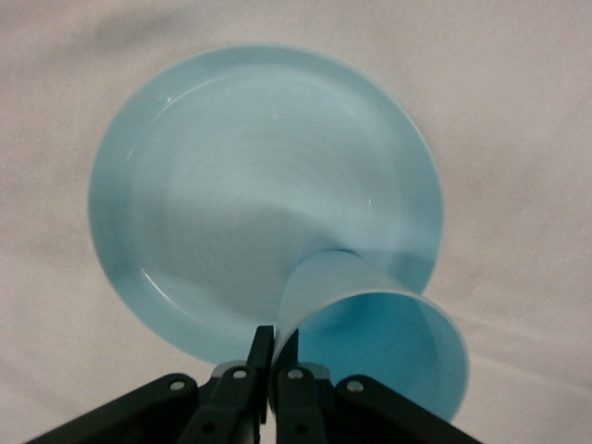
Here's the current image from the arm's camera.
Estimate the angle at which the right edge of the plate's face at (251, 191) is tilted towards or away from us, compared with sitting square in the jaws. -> 1° towards
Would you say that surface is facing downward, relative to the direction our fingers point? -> yes
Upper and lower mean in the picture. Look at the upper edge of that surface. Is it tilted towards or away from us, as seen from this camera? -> towards
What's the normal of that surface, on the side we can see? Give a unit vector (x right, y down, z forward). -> x=-0.02, y=0.35, z=-0.94
